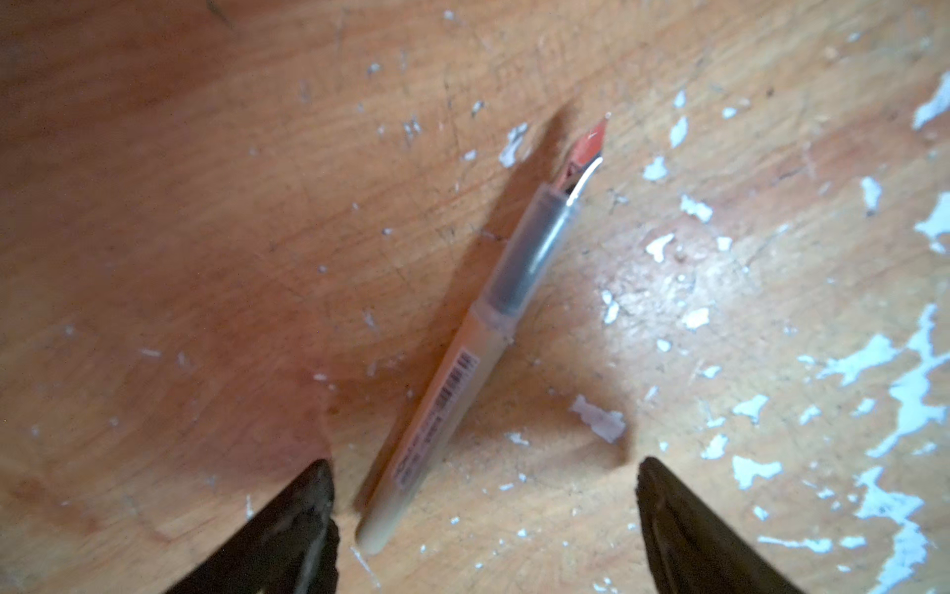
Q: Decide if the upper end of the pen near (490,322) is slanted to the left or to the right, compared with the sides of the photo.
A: right
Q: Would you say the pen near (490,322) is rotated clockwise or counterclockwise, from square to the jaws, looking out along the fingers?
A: CW
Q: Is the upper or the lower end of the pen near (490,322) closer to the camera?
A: upper
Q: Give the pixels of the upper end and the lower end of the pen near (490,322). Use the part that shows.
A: (607,118) and (360,549)
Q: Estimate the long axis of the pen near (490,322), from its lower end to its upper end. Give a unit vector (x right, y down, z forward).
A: x=0.48, y=-0.83, z=-0.29
